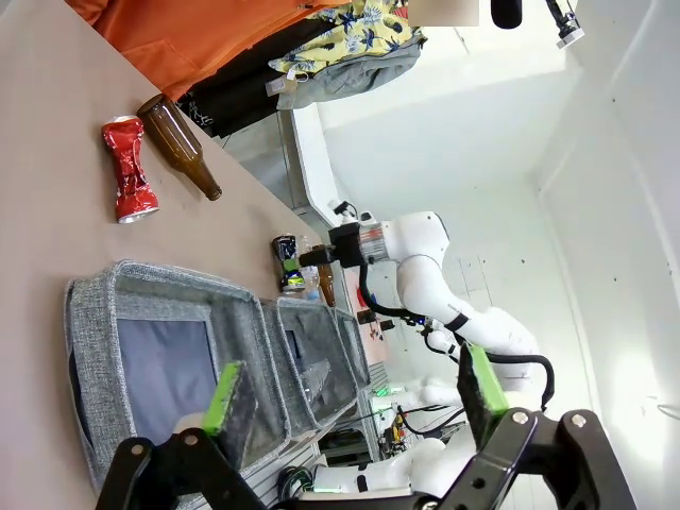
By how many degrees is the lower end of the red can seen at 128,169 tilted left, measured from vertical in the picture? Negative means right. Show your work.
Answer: Ends: lower 138,220; upper 121,117
Result: -10
